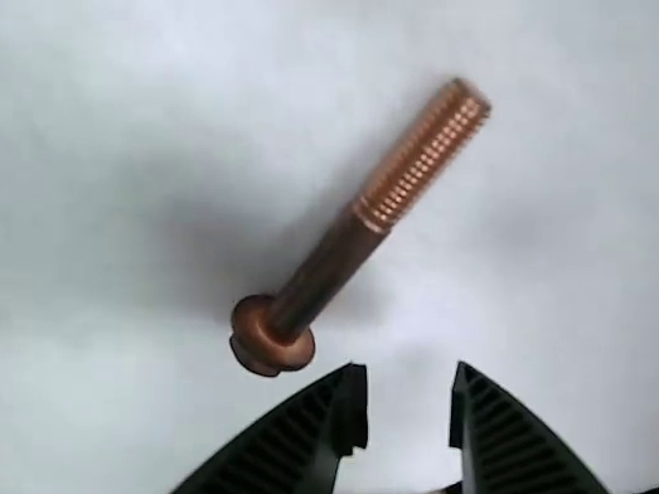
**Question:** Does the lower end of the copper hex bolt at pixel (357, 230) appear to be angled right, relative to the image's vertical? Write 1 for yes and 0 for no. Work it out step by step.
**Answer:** Ends: lower (244, 366); upper (474, 88)
Result: 0

